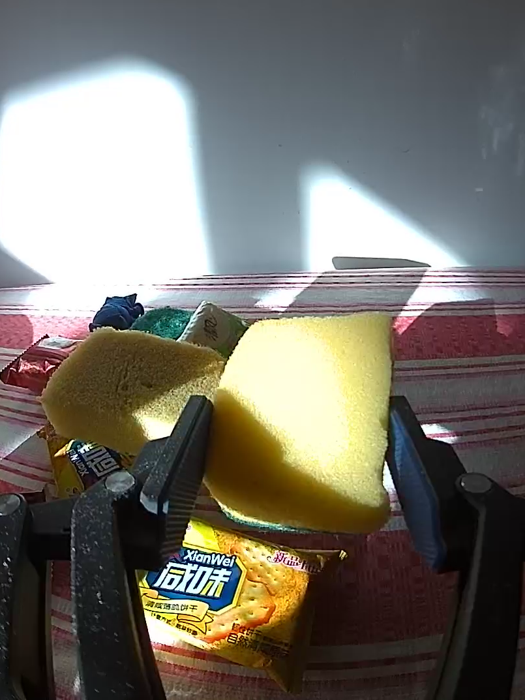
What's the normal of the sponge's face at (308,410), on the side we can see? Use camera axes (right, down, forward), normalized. (-0.20, -0.62, -0.76)
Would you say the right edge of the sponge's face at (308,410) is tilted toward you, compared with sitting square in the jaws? Yes
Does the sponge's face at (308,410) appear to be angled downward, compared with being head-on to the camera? No
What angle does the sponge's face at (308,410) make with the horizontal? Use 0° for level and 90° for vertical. 15 deg
